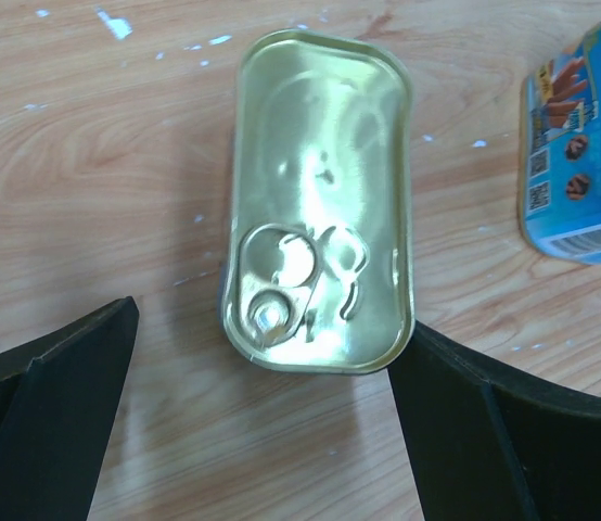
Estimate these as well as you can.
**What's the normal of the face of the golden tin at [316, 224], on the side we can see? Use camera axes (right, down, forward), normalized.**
x=0.19, y=-0.16, z=-0.97

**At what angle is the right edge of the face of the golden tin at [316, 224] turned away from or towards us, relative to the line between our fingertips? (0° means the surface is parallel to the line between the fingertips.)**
6 deg away from us.

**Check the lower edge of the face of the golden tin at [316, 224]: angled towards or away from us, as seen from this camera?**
Towards us.

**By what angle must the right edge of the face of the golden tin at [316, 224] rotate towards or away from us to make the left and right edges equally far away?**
Turn it 13 deg towards us.

